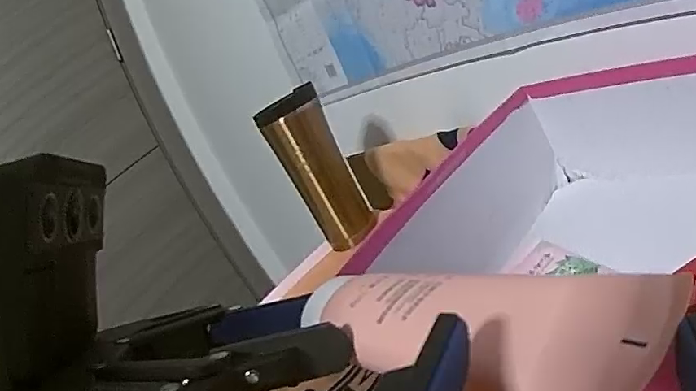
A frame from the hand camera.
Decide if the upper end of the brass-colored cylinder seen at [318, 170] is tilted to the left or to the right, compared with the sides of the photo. Left.
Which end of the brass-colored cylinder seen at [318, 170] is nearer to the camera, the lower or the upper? Upper.
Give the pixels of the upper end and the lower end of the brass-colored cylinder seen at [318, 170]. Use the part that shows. [282, 95] and [358, 243]
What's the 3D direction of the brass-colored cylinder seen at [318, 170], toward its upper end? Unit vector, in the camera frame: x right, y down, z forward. (-0.45, -0.82, -0.35)
